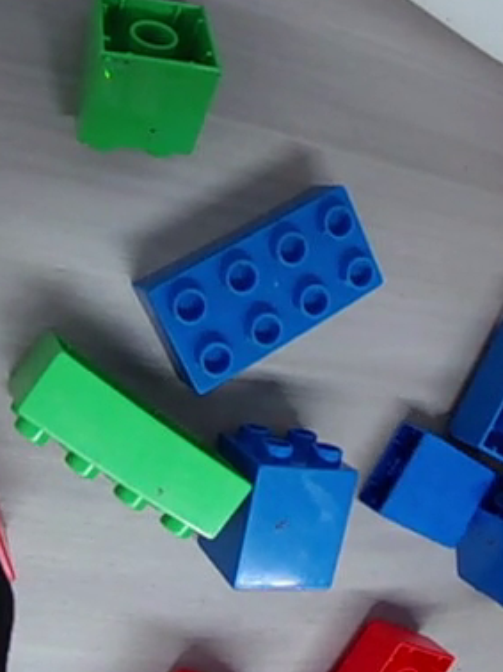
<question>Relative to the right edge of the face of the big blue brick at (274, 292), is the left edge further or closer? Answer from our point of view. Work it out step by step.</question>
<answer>Normal (right, down, forward): [0.38, 0.11, -0.92]
Result: closer</answer>
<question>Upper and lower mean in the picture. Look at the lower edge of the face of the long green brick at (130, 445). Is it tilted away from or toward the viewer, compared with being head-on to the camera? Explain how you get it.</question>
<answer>Normal (right, down, forward): [0.39, 0.14, -0.91]
Result: away from the viewer</answer>
